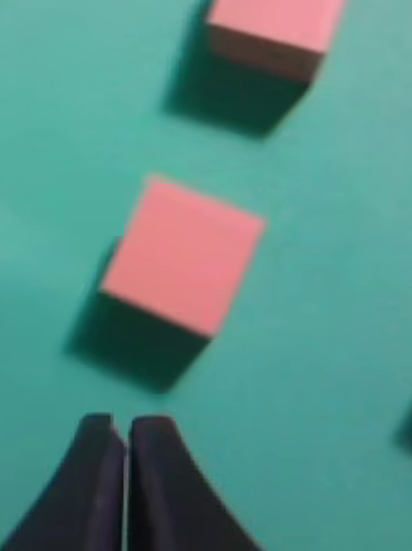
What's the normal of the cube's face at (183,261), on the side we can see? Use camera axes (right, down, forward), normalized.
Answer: (-0.02, -0.07, -1.00)
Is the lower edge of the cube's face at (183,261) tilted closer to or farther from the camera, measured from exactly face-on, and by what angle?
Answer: 5 degrees closer to the camera.
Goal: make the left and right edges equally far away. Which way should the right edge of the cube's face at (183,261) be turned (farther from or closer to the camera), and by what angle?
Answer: Turn it 3 degrees farther from the camera.
